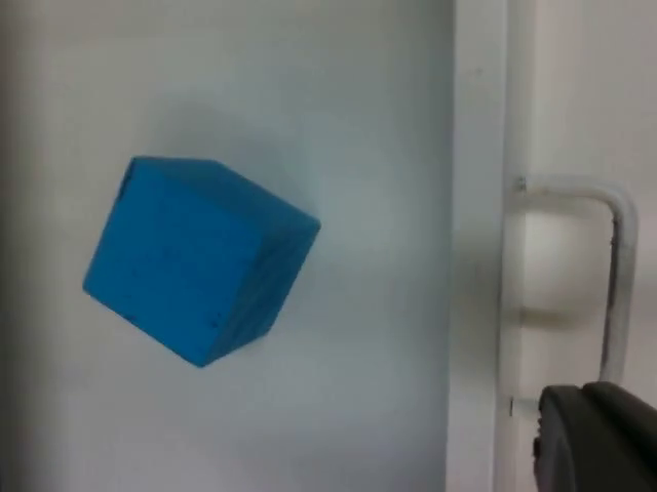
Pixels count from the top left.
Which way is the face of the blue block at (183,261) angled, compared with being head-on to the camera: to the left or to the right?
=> To the left
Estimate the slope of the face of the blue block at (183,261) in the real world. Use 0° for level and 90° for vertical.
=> 16°
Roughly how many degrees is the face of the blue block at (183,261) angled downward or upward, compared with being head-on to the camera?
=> Downward by 8°
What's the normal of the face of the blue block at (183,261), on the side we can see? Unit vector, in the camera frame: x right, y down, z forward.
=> (-0.23, 0.10, -0.97)
